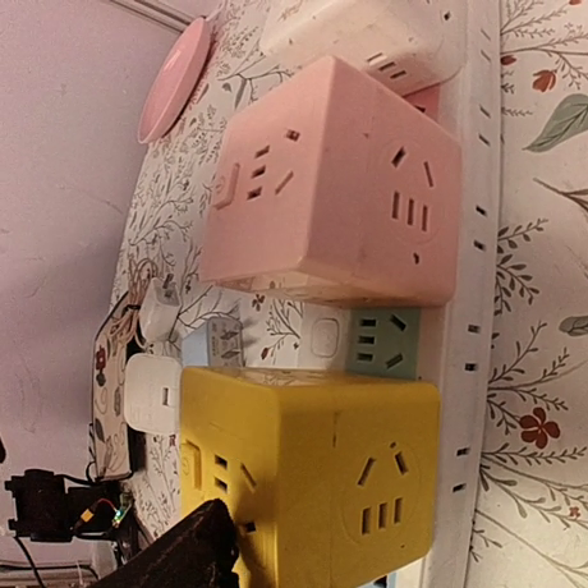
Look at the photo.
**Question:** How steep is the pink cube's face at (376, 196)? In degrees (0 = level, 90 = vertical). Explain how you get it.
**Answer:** Normal (right, down, forward): (0.57, -0.04, -0.82)
Up: (-0.80, -0.17, -0.57)
Result: 89°

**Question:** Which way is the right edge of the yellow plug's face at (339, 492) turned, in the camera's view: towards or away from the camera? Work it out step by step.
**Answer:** Normal (right, down, forward): (0.57, -0.03, -0.82)
Result: away from the camera

